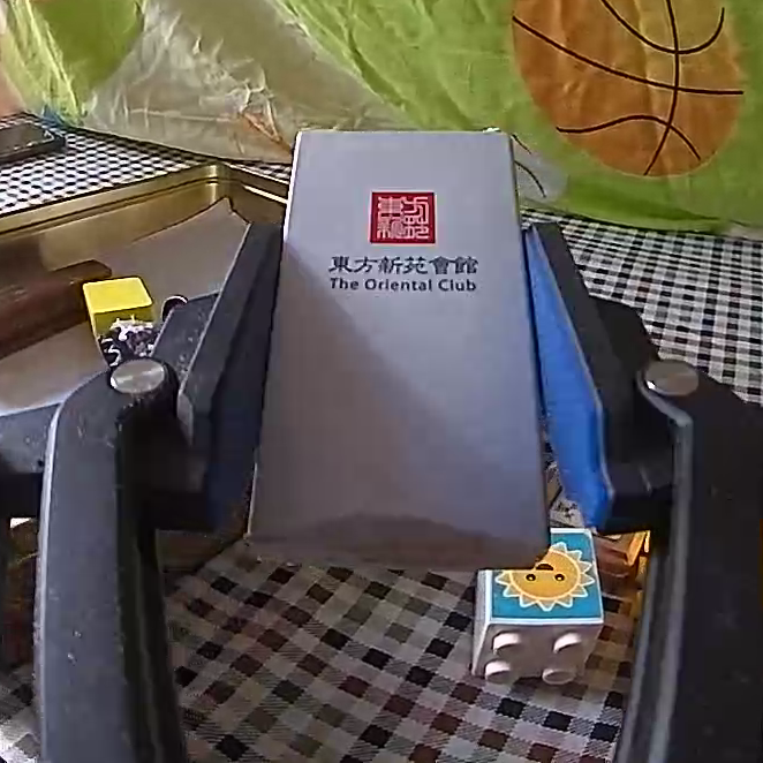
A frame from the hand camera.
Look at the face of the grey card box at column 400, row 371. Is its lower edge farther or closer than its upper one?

closer

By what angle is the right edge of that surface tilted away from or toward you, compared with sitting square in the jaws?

1 degree toward me

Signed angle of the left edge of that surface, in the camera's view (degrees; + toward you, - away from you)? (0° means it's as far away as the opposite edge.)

-1

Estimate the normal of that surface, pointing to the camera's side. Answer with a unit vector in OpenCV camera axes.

(-0.03, -0.33, -0.94)

